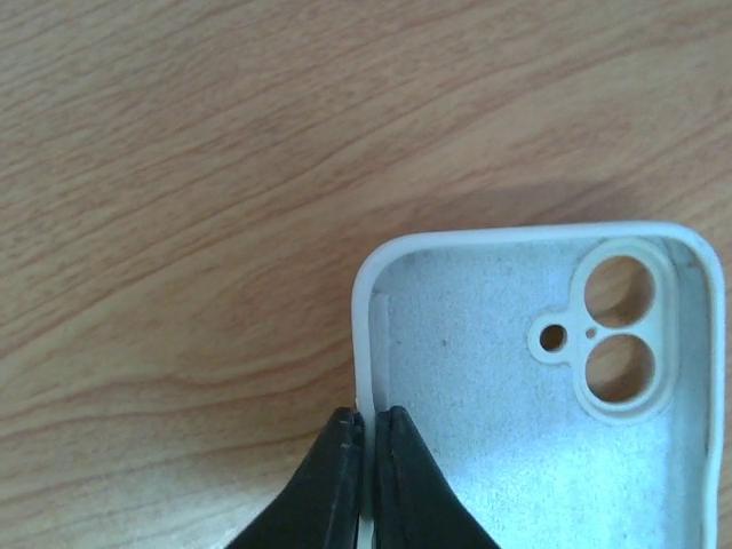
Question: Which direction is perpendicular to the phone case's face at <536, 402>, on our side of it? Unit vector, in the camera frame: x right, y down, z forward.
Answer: x=0.11, y=0.07, z=-0.99

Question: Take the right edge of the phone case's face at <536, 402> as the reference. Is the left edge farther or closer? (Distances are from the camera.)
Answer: Closer.

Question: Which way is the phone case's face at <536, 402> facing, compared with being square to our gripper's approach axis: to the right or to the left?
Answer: To the right.

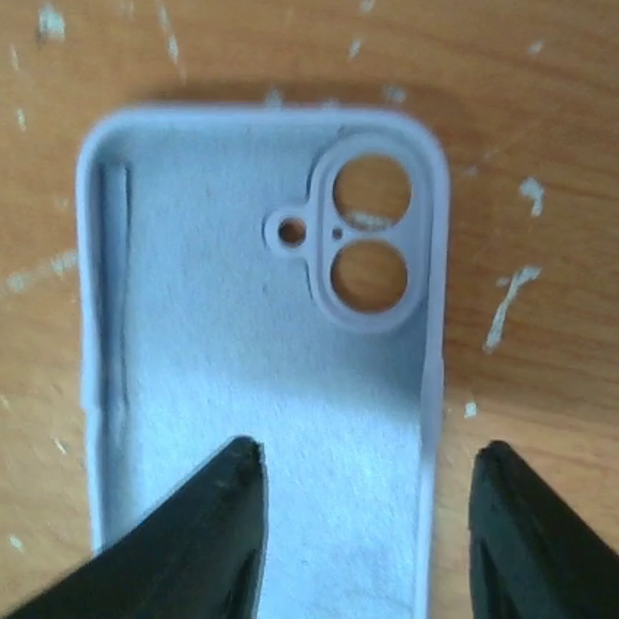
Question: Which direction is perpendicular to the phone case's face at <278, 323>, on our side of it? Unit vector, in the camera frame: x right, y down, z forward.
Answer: x=-0.16, y=0.22, z=-0.96

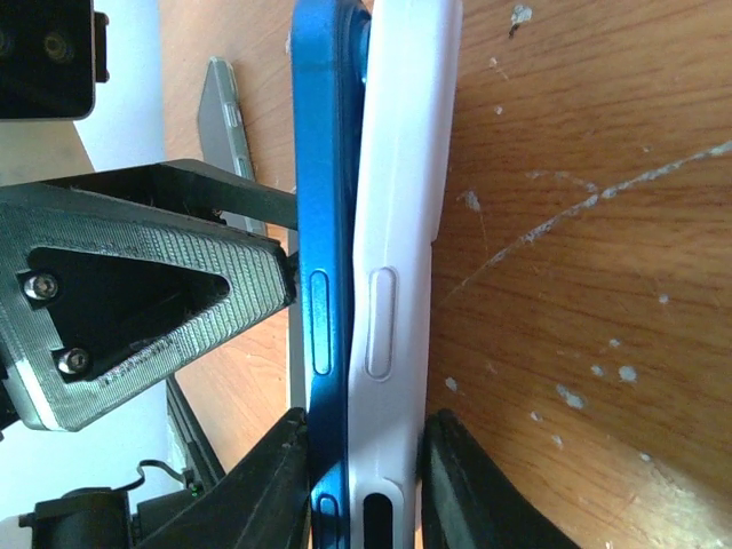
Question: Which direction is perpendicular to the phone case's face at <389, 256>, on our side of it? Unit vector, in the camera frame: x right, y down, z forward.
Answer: x=-0.21, y=0.14, z=-0.97

